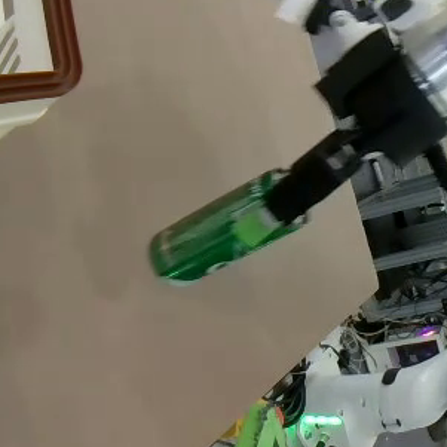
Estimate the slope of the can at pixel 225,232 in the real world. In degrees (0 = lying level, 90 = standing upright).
81°.
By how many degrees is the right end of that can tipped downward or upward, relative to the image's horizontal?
Up by 26°.
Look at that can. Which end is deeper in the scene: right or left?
Left.
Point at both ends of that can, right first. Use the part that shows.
298,197 and 153,269
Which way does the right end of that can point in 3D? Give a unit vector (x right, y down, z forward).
[0.72, -0.36, -0.59]
